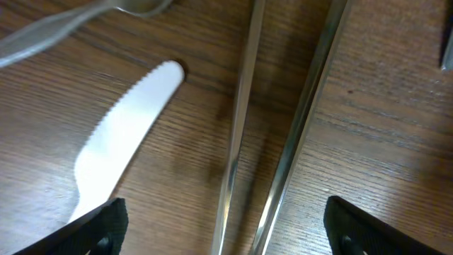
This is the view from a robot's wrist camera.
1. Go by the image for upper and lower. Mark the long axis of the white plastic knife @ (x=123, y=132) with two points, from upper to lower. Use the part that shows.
(x=170, y=57) and (x=68, y=221)
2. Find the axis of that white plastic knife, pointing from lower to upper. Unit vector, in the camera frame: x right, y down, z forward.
x=0.58, y=-0.79, z=-0.19
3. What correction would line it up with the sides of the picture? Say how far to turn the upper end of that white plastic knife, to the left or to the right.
turn it 32° to the left
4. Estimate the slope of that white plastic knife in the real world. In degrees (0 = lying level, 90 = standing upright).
1°
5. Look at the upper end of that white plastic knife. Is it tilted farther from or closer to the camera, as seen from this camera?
closer to the camera
